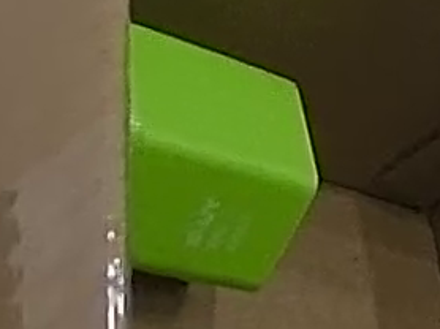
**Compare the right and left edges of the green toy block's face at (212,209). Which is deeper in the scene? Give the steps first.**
Normal (right, down, forward): (0.17, 0.69, -0.70)
Result: right

